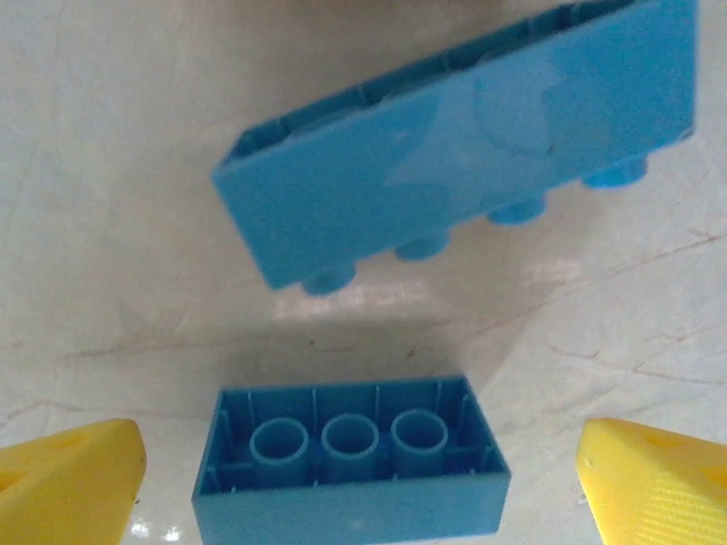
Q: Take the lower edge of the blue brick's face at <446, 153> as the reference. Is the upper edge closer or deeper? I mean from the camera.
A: closer
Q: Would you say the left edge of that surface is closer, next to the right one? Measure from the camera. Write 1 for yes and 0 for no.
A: 1
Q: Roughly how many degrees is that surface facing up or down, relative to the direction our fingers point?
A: 1 degree down
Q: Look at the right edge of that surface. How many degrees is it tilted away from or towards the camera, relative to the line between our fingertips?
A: 4 degrees away from the camera
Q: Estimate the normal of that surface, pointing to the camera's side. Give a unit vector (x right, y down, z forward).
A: x=0.09, y=0.46, z=-0.89
